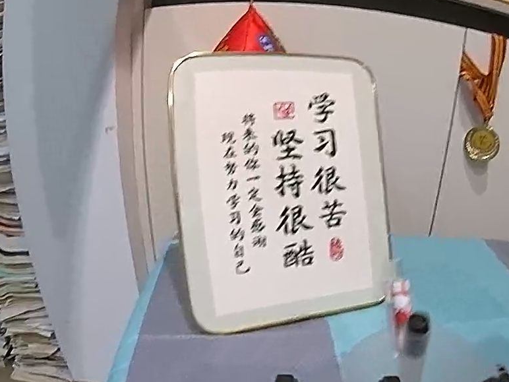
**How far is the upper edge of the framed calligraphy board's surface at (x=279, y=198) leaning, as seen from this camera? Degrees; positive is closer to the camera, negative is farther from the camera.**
-5

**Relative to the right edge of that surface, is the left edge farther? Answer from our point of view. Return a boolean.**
false

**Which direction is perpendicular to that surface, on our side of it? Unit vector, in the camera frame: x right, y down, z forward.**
(0.22, -0.11, -0.97)

